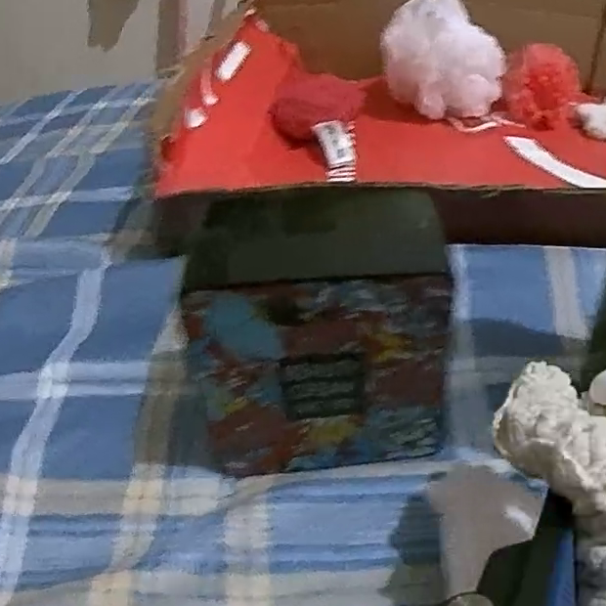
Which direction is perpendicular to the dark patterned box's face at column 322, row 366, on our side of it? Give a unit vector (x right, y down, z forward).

[0.01, 0.60, -0.80]

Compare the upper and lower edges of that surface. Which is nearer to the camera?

upper

